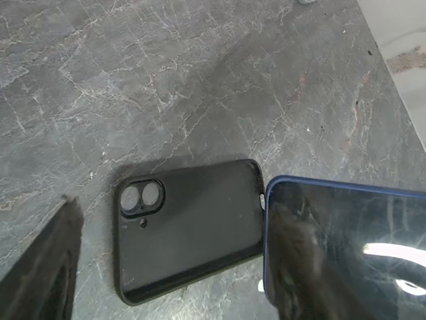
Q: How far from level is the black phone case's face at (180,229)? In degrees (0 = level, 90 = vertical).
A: 0°
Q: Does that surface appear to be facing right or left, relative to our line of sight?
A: right
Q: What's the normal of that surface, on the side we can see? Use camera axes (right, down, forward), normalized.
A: (0.63, -0.06, -0.78)
